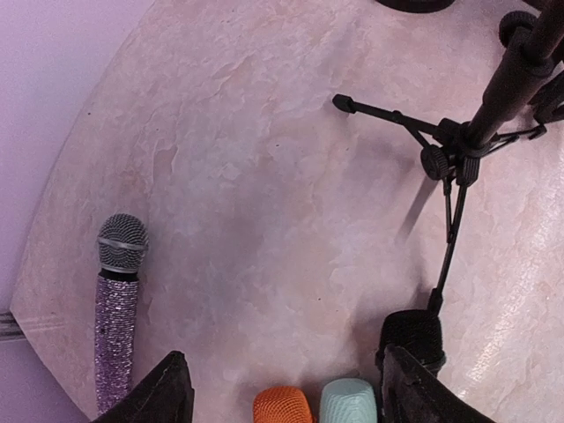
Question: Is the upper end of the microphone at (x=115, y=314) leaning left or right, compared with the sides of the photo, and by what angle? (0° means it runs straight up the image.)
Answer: right by 4°

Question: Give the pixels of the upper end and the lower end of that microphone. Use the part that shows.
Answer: (x=127, y=214) and (x=114, y=415)

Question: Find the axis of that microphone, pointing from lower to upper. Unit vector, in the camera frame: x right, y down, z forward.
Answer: (0.17, -0.98, 0.05)

